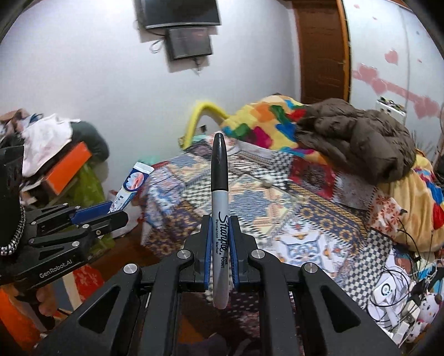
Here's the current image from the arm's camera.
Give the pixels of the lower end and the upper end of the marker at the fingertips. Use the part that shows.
(221, 309) and (218, 132)

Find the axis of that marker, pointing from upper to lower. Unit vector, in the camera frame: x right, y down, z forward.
x=0.02, y=0.96, z=-0.30

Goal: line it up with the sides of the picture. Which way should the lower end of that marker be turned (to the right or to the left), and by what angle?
Turn it 1 deg to the left.

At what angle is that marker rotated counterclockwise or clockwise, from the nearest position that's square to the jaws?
1 deg counterclockwise.

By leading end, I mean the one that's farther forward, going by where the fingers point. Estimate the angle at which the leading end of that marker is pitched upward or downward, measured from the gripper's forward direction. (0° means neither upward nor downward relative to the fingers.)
58 deg upward.

